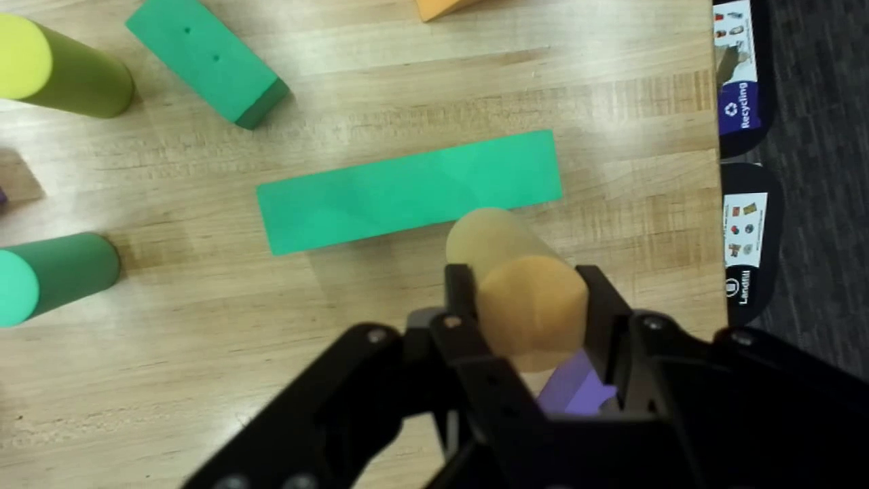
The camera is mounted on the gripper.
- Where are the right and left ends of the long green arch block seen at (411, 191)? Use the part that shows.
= (556, 157) and (264, 225)
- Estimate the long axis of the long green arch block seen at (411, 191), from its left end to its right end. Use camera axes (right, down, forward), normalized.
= (0.97, -0.23, 0.05)
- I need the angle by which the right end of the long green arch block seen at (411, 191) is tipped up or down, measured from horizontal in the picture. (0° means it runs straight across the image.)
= 13 degrees up
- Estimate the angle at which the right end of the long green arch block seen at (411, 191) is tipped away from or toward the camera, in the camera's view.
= 2 degrees away from the camera
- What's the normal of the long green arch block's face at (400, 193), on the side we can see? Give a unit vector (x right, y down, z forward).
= (0.08, 0.12, -0.99)
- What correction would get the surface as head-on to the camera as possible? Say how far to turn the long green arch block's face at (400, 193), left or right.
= turn it 1 degree left
